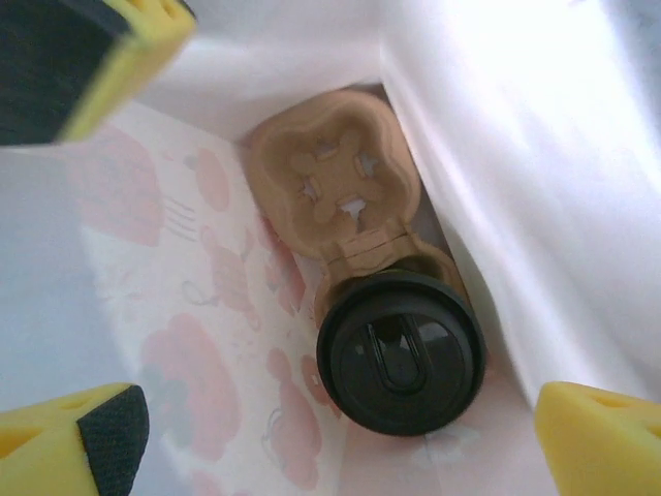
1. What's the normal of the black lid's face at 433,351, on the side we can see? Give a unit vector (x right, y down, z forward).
[-0.15, 0.05, -0.99]
